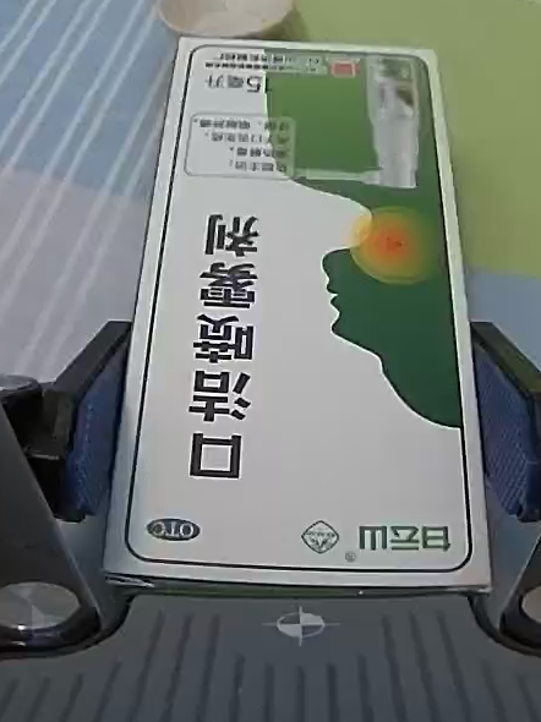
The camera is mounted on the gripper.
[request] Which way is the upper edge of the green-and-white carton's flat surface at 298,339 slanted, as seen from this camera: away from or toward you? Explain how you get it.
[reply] Normal (right, down, forward): x=0.00, y=-0.50, z=-0.86
Result: Away
